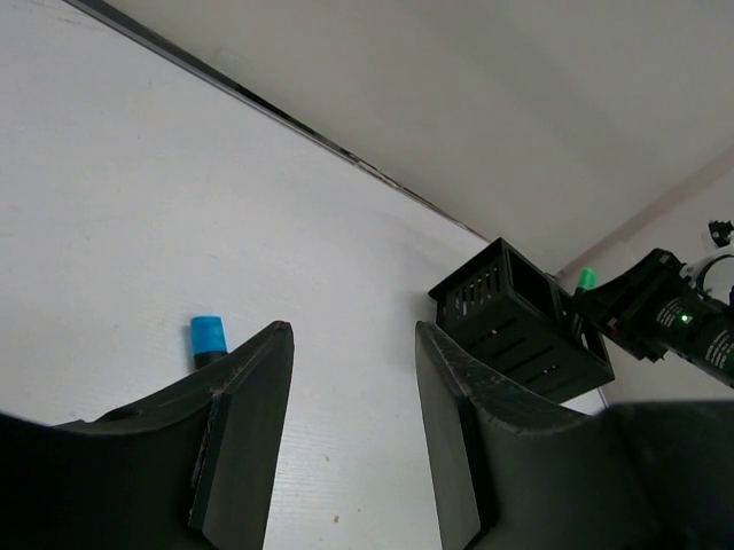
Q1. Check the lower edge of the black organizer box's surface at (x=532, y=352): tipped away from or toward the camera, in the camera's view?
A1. away

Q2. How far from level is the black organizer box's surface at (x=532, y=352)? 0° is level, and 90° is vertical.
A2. 88 deg

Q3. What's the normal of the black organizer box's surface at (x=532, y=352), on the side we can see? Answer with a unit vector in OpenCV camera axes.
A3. x=-0.19, y=0.64, z=-0.74

